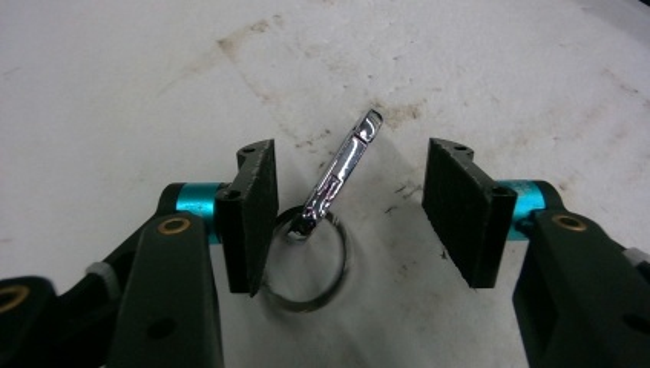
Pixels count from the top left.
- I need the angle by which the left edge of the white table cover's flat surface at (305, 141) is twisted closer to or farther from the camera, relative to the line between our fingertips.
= farther from the camera by 2°
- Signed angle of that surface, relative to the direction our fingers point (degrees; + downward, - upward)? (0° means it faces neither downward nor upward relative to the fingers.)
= -44
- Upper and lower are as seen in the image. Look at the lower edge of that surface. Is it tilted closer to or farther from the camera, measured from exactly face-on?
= closer to the camera
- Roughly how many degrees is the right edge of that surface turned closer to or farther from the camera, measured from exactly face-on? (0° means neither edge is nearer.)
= closer to the camera by 5°
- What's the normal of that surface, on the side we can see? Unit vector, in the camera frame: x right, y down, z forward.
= (-0.02, -0.44, -0.90)
